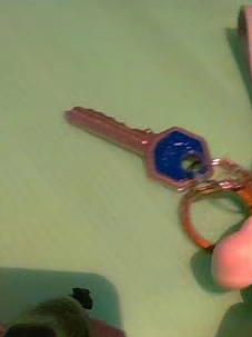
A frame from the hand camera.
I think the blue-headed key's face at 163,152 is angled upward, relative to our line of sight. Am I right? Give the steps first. Normal (right, down, forward): (0.09, -0.58, -0.81)
Result: Yep
